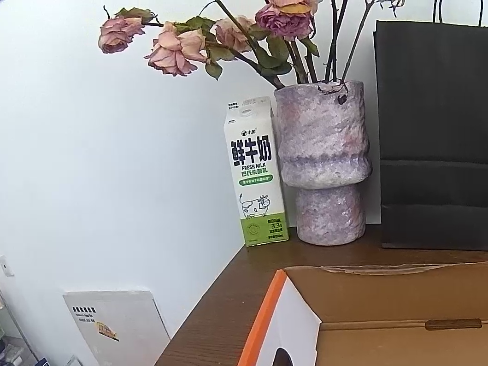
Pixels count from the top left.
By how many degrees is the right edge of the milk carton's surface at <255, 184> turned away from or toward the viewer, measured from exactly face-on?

toward by 7 deg

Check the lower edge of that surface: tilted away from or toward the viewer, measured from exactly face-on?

away

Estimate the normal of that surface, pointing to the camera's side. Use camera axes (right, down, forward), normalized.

(-0.15, 0.22, -0.96)

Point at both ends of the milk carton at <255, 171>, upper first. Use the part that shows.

<244, 99> and <268, 244>

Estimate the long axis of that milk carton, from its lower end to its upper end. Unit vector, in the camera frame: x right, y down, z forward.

(-0.19, -0.96, -0.18)

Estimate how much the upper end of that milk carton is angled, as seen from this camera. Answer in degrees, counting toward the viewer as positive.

9

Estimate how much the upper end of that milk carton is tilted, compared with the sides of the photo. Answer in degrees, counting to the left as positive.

9

